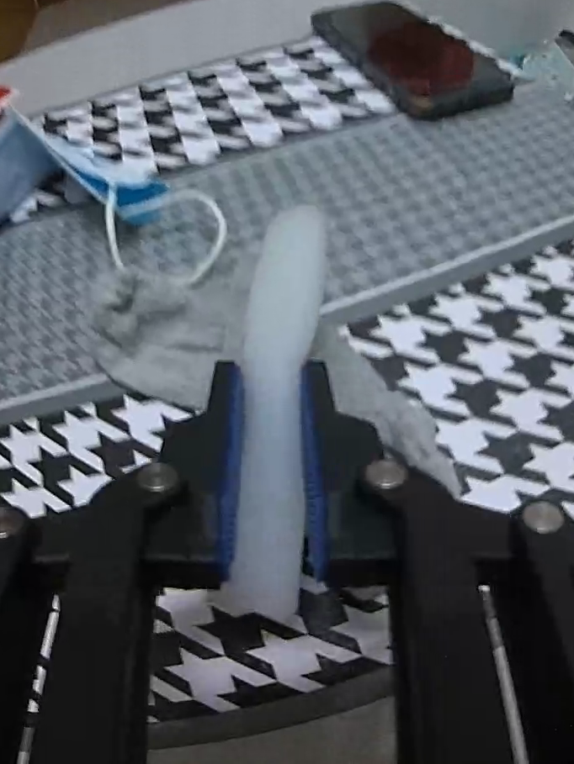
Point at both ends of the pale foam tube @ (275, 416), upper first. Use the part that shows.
(283, 204) and (265, 623)

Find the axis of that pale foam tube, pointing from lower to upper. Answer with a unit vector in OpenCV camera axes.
(0.03, -0.96, 0.27)

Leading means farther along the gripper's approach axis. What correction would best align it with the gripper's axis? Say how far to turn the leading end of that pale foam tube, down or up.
turn it 44 degrees down

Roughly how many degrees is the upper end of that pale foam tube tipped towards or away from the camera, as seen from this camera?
14 degrees away from the camera

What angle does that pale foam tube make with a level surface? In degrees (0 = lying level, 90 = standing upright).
13 degrees

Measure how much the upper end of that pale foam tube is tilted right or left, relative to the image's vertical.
2 degrees right

